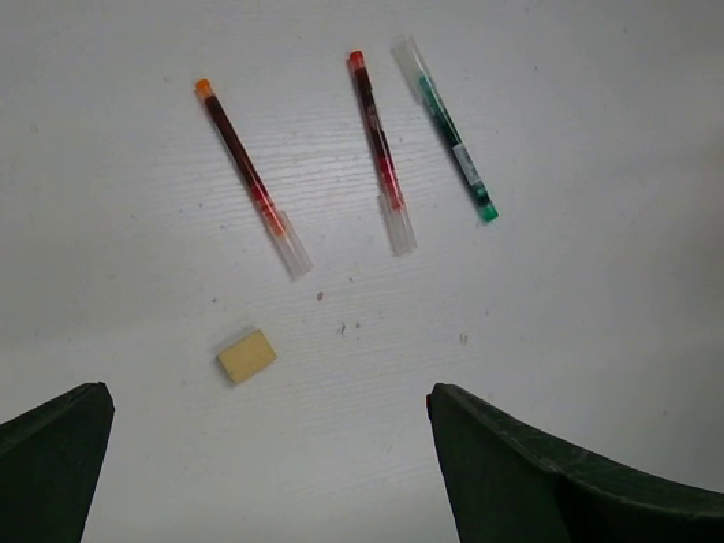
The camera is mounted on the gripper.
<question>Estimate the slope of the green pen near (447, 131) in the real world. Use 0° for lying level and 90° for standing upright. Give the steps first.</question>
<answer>Ends: upper (398, 37); lower (493, 219)
Axis, lower to upper (right, down, forward): [-0.46, -0.88, 0.04]
Up: [0.31, -0.14, -0.94]
Result: 4°</answer>
